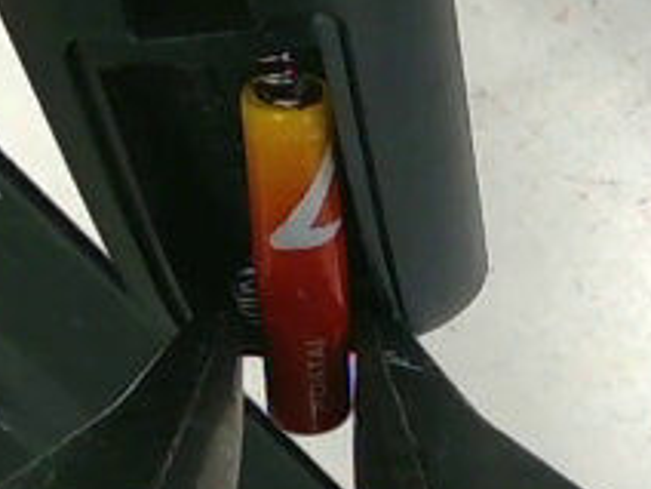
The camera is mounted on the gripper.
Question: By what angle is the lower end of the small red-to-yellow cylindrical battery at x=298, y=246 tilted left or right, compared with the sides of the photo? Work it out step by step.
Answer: Ends: lower x=311, y=433; upper x=286, y=62
Result: 4 degrees right

